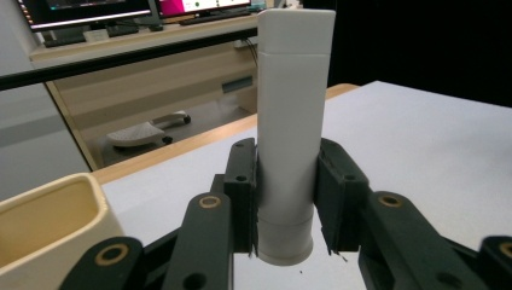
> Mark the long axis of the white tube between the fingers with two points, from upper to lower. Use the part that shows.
[295, 10] and [283, 265]
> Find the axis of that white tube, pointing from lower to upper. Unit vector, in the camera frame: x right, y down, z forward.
[0.01, -0.96, -0.30]
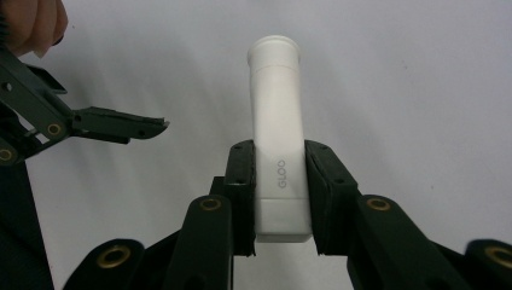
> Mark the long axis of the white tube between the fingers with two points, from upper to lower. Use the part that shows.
[272, 36] and [282, 242]
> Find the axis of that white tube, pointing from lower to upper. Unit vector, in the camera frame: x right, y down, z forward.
[-0.01, -0.93, 0.37]
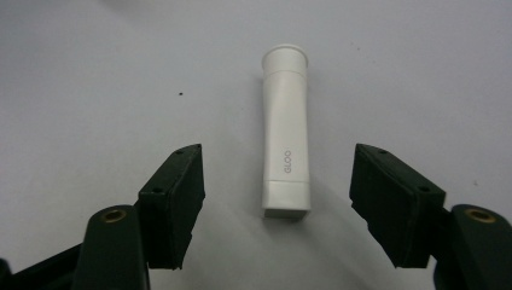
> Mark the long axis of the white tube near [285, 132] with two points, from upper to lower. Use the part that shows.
[284, 45] and [286, 217]
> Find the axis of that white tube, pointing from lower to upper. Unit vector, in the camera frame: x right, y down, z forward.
[0.04, -0.89, 0.46]
